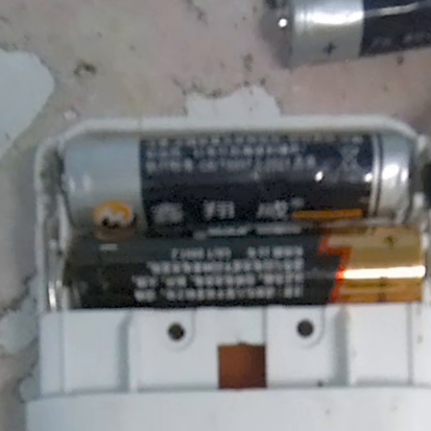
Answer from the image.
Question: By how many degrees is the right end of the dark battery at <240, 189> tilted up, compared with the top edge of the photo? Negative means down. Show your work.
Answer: Ends: right <416, 174>; left <64, 205>
Result: 5

